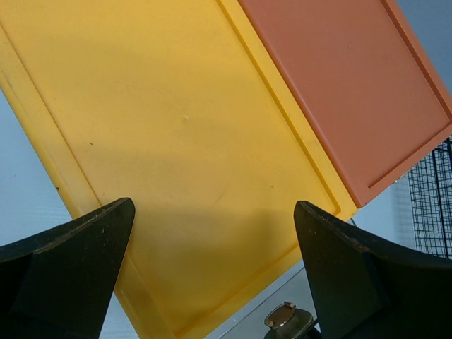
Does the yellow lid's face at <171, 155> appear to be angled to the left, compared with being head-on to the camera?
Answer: No
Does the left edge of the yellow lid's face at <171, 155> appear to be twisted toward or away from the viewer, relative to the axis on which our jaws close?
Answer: Toward
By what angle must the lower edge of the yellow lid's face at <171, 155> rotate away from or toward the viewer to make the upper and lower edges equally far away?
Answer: Turn it away from the viewer by 15 degrees
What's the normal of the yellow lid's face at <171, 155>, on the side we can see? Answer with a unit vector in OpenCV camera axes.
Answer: x=0.33, y=-0.20, z=-0.92
